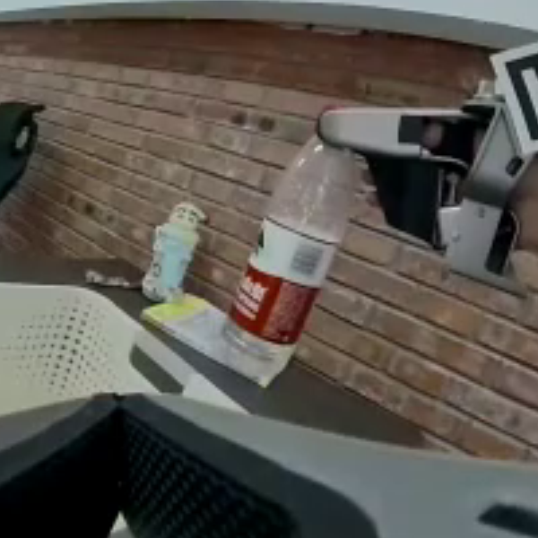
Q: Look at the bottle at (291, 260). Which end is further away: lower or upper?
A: The lower end
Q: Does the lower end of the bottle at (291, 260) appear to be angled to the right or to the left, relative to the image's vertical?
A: To the left
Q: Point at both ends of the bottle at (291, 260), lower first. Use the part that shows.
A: (243, 372) and (333, 143)
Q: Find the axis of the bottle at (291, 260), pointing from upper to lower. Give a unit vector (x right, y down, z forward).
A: [-0.35, 0.91, 0.22]
